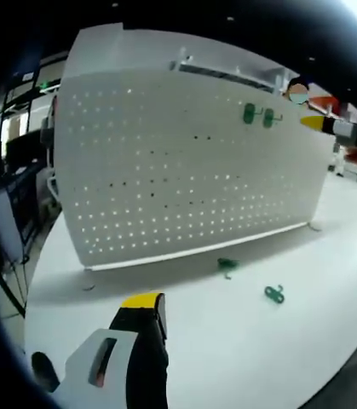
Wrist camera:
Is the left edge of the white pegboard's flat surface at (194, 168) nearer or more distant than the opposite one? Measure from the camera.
Nearer.

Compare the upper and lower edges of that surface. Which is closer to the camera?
Upper.

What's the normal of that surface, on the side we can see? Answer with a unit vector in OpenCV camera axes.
(0.23, 0.41, -0.88)

